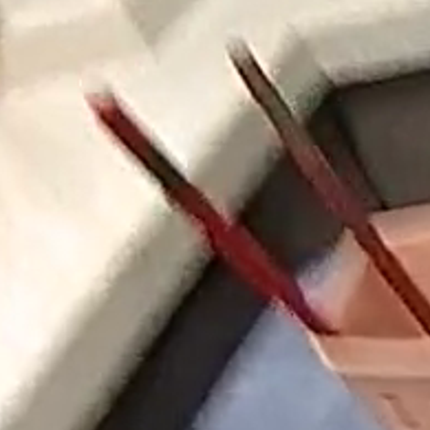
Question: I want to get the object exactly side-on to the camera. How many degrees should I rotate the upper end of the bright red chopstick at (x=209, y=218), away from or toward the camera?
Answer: Turn it away from the camera by 24°.

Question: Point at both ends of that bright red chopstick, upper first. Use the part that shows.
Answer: (x=91, y=93) and (x=331, y=338)

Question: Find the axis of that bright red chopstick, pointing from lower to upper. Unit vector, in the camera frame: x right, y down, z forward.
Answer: [-0.65, -0.65, -0.40]

